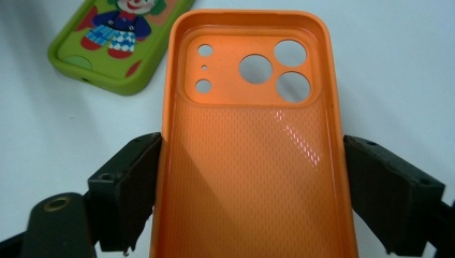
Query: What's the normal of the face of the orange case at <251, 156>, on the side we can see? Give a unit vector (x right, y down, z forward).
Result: (-0.02, -0.28, -0.96)
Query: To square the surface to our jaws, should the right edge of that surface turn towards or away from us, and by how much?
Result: turn it 1 degree away from us
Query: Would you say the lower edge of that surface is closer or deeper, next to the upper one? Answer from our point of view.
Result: closer
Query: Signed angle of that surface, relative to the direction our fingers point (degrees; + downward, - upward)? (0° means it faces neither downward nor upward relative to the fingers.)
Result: -34
